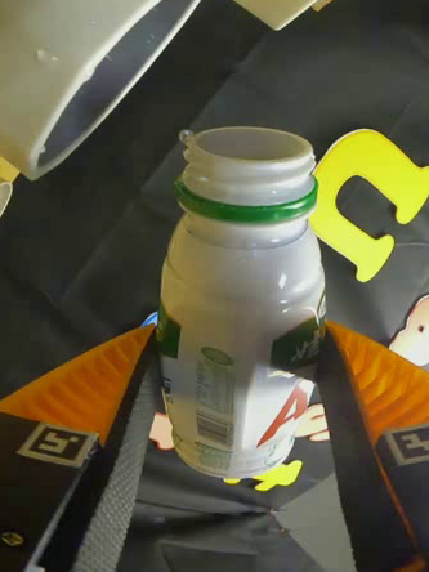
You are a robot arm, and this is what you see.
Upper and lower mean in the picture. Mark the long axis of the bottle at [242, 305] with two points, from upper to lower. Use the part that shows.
[250, 127] and [233, 478]

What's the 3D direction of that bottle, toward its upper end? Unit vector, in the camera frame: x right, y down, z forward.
x=0.02, y=-0.89, z=-0.46

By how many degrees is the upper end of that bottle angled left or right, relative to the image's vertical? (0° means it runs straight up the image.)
3 deg right

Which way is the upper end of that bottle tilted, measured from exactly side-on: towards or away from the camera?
towards the camera

